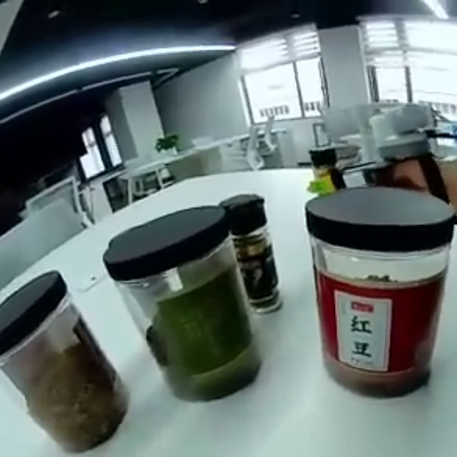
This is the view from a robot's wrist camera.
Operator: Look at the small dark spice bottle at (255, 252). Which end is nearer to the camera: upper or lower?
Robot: upper
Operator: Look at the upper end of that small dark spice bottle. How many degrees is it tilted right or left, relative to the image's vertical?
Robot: left by 11°
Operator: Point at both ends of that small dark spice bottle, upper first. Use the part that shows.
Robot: (244, 194) and (266, 311)
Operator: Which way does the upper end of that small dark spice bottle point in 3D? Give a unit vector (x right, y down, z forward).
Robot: [-0.21, -0.94, -0.27]
